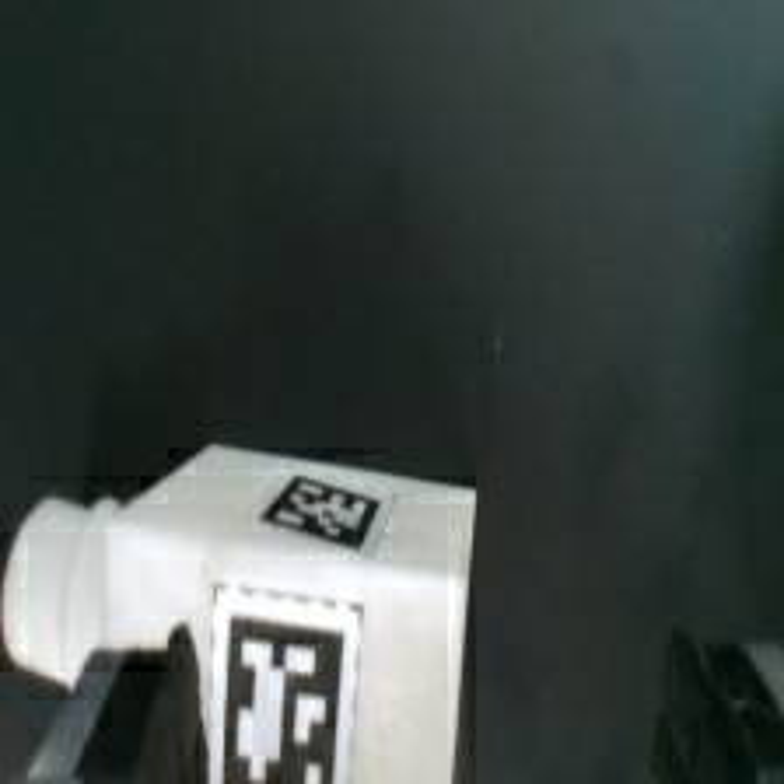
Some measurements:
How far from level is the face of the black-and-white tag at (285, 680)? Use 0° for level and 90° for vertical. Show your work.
Normal (right, down, forward): x=0.06, y=0.19, z=-0.98
Up: x=0.06, y=0.19, z=-0.98
Result: 0°.
